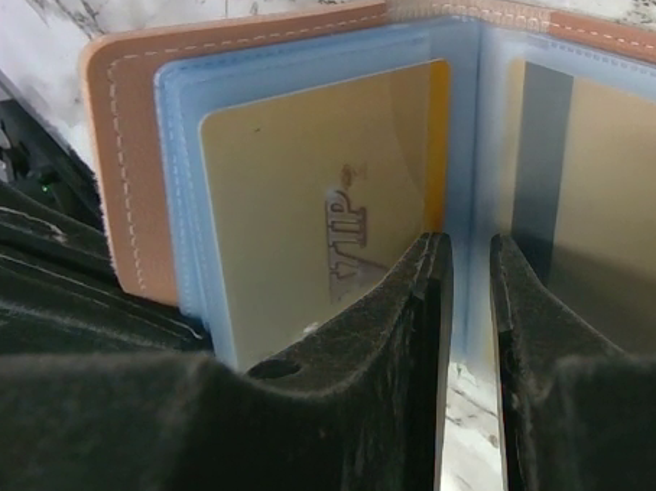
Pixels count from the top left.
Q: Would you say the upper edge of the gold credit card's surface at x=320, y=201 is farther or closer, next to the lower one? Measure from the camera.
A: closer
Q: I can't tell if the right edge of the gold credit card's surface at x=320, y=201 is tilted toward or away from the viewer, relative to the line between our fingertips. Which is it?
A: away from the viewer
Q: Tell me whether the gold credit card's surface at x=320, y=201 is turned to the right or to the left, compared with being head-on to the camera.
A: to the right
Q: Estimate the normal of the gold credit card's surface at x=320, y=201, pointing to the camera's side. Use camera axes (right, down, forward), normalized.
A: [0.54, 0.43, -0.73]
